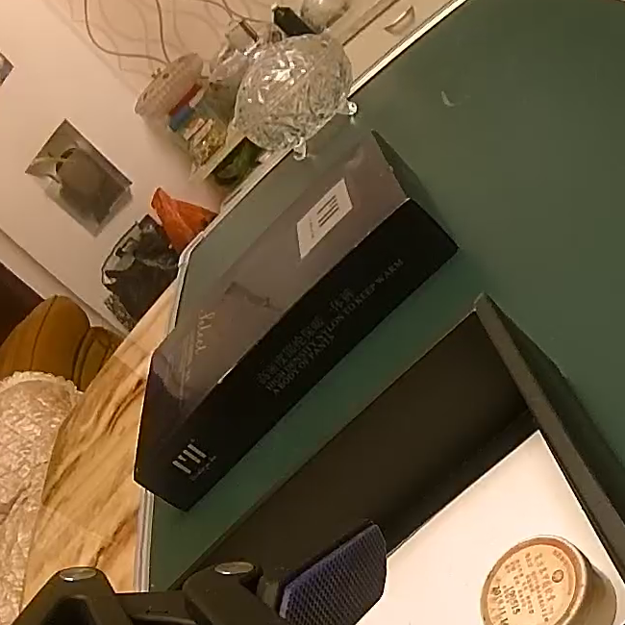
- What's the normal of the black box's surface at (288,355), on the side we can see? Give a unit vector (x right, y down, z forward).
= (0.04, 0.43, -0.90)
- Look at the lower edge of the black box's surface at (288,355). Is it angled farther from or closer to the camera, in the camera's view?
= farther
